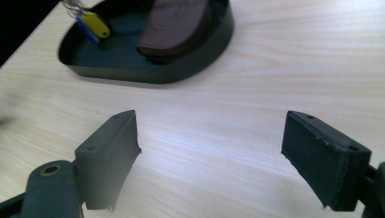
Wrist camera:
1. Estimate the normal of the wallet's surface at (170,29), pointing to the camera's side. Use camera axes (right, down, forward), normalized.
(-0.35, -0.36, -0.86)
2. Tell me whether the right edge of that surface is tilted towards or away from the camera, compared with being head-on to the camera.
Towards the camera
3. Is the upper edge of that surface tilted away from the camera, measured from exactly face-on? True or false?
True
